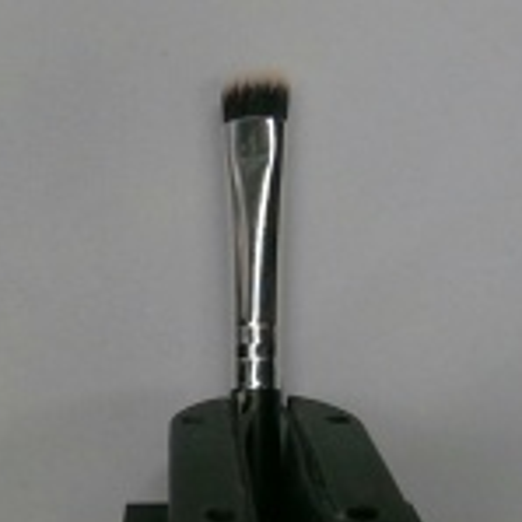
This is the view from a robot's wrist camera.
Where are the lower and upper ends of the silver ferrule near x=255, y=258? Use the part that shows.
x=256, y=390 and x=255, y=117
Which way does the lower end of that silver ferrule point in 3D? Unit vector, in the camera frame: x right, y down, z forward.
x=0.01, y=0.96, z=-0.29
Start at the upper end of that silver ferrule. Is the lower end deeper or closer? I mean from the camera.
Closer.
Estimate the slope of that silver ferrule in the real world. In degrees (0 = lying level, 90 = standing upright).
1°.
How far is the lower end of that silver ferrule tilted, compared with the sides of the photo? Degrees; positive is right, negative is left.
0
